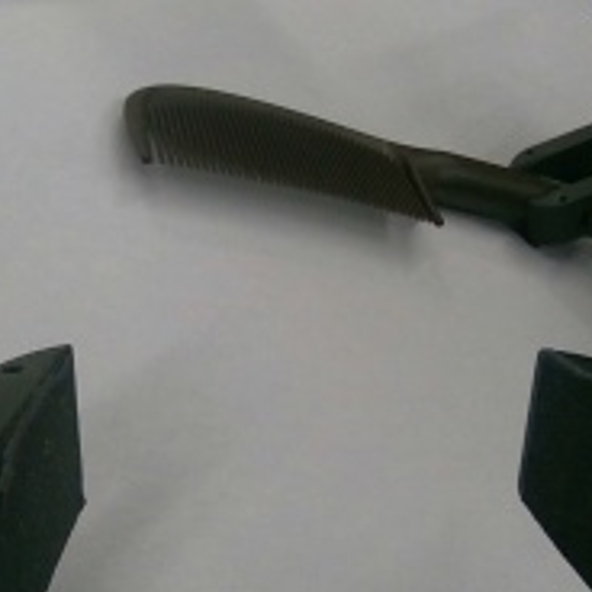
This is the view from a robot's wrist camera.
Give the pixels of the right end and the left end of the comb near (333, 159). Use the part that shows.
(547, 209) and (125, 111)

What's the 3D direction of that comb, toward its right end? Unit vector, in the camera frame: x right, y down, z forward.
x=0.89, y=0.13, z=0.43

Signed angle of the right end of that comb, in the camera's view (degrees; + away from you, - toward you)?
29

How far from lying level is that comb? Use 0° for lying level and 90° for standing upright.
4°

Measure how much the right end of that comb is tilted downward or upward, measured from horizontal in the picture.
Down by 13°

